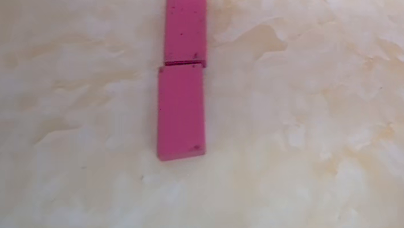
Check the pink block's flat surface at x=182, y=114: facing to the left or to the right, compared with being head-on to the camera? Left
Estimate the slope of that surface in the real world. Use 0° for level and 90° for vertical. 0°
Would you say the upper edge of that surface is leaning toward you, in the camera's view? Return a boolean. False
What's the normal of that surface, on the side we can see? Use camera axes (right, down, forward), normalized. [-0.11, -0.31, -0.94]
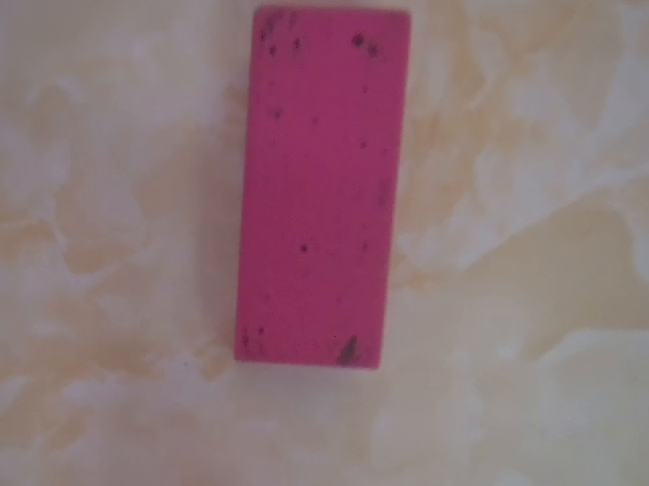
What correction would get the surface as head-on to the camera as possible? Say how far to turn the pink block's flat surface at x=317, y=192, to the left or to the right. Turn it left by 8°
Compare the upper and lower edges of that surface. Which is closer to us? Lower
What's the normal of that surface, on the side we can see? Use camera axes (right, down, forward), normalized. [0.15, -0.19, -0.97]
